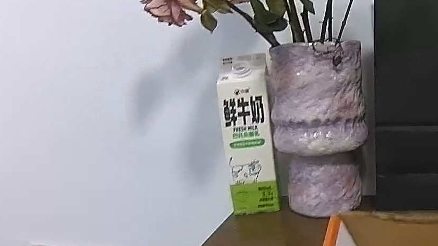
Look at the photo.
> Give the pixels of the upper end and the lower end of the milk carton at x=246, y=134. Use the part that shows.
x=239, y=55 and x=257, y=213
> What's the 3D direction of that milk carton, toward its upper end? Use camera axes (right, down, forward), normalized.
(-0.13, -0.99, -0.11)
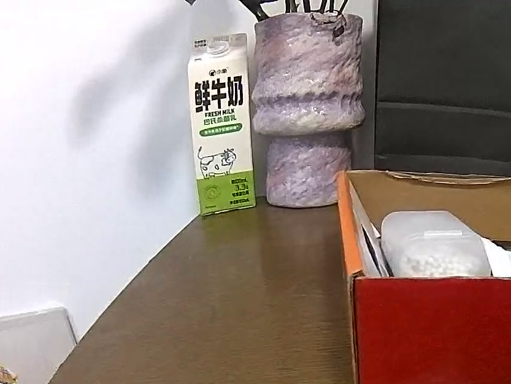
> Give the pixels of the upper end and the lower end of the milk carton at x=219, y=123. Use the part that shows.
x=218, y=36 and x=225, y=211
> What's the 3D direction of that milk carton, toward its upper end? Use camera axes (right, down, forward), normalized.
(-0.10, -0.98, -0.19)
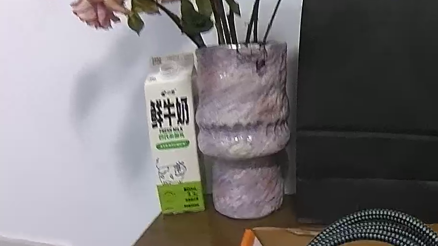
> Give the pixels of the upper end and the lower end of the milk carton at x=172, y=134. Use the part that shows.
x=170, y=55 and x=182, y=214
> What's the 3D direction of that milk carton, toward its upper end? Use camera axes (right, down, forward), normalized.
(-0.05, -0.98, -0.18)
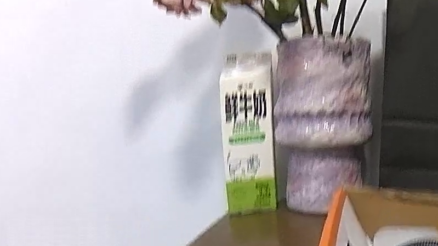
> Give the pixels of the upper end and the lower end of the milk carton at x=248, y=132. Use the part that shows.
x=247, y=53 and x=252, y=212
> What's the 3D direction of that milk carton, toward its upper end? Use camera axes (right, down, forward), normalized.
(-0.08, -1.00, -0.03)
